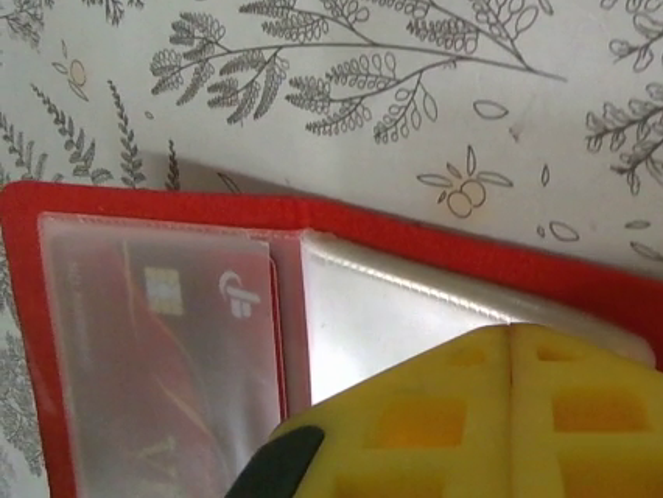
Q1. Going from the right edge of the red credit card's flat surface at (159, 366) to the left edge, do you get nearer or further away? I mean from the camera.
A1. further away

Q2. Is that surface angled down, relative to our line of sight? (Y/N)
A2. Y

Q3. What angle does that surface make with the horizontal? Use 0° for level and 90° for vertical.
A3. 18°

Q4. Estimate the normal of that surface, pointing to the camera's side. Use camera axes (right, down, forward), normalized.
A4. x=-0.44, y=0.39, z=-0.81

